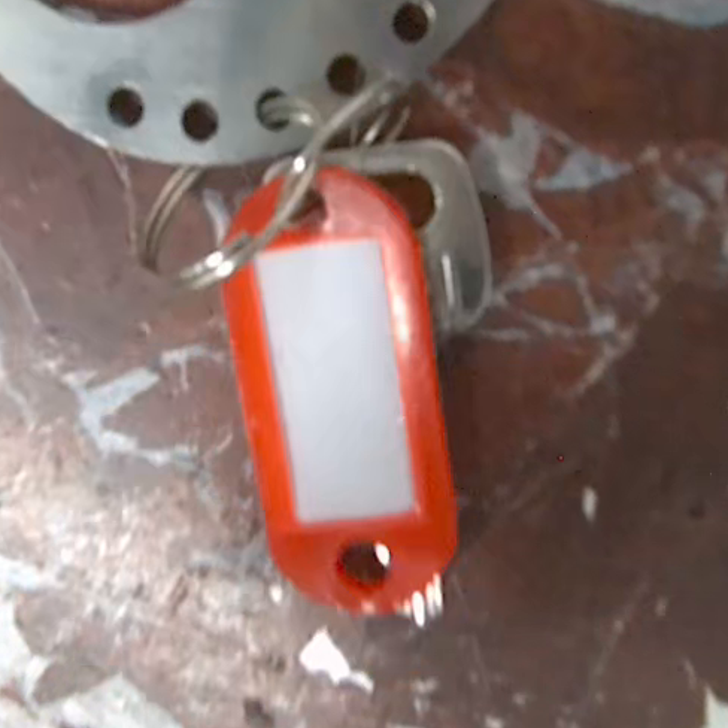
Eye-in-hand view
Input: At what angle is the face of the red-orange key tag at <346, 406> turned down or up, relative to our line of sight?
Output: Down by 19 deg
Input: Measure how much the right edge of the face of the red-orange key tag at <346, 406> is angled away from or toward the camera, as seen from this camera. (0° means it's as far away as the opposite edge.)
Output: Toward by 5 deg
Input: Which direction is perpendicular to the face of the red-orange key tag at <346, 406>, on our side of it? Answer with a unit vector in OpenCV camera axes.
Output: (-0.06, 0.29, -0.96)
